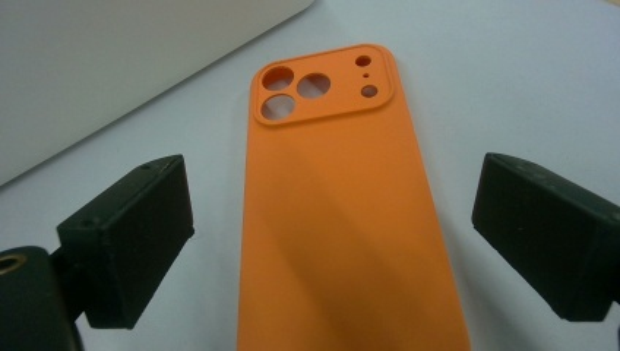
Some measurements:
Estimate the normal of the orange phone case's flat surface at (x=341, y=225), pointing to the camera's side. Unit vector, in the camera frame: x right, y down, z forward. [-0.18, -0.46, -0.87]
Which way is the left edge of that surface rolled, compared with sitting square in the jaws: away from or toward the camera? Away from the camera.
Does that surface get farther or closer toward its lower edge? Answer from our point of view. Closer.
